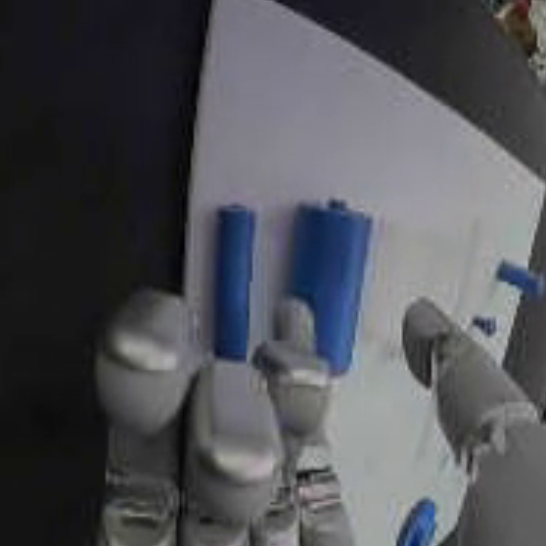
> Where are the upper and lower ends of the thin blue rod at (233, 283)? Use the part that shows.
(238, 204) and (230, 362)
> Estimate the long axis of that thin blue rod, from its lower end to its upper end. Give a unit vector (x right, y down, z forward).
[0.09, -0.97, -0.21]
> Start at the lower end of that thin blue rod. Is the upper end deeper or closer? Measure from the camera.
closer
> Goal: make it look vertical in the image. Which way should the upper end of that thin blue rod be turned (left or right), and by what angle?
turn it 3 degrees left
